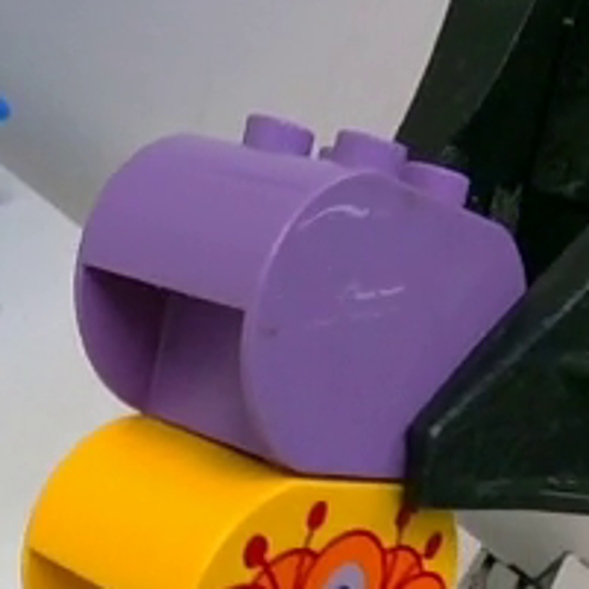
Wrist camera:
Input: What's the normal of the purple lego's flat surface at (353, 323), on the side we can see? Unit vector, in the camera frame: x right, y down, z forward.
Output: x=0.72, y=0.20, z=-0.66
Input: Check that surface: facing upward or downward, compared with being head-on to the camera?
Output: down
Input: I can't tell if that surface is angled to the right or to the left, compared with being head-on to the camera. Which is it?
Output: right
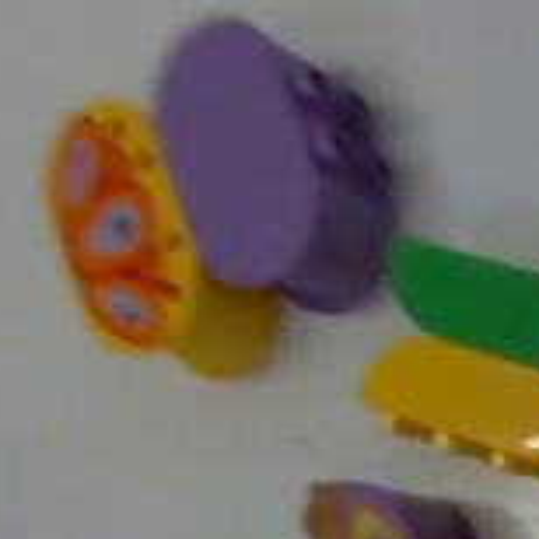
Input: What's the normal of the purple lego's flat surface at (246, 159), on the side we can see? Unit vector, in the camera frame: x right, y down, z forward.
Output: x=-0.60, y=-0.22, z=-0.77
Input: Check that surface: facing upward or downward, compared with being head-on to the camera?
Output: up
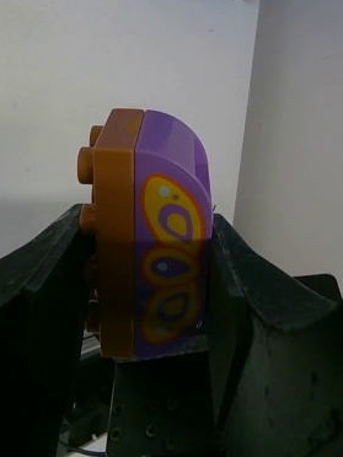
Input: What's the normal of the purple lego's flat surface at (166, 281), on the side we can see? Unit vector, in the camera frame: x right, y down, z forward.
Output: x=0.06, y=0.52, z=-0.85
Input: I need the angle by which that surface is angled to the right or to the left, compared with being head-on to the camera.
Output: 4° right
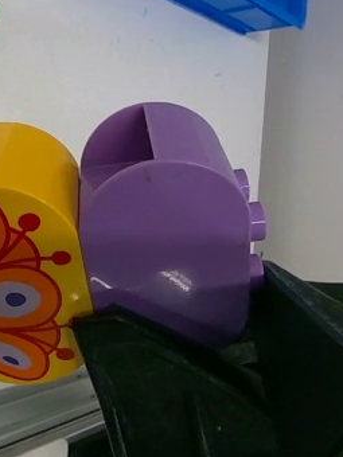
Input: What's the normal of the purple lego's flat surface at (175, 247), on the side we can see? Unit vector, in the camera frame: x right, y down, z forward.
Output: x=0.09, y=0.57, z=-0.82
